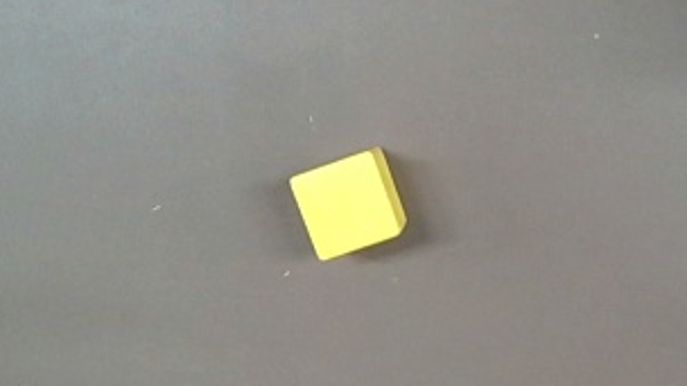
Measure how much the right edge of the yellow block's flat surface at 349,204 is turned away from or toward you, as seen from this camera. Toward me by 8°.
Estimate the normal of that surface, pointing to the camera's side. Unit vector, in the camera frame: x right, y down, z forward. x=-0.14, y=0.02, z=-0.99
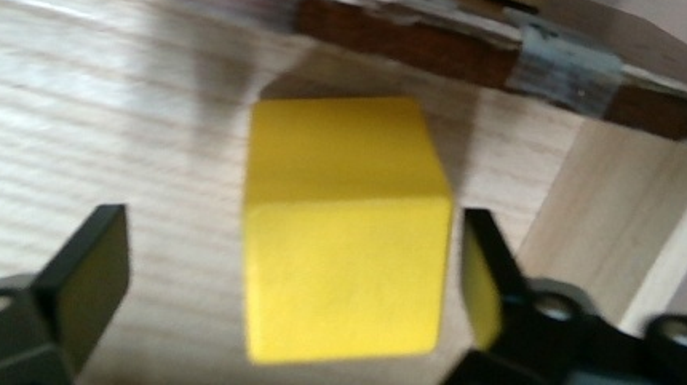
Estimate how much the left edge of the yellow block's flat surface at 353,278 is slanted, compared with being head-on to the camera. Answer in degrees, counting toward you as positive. 3
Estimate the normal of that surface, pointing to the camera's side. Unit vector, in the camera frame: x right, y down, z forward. x=0.03, y=0.57, z=-0.82
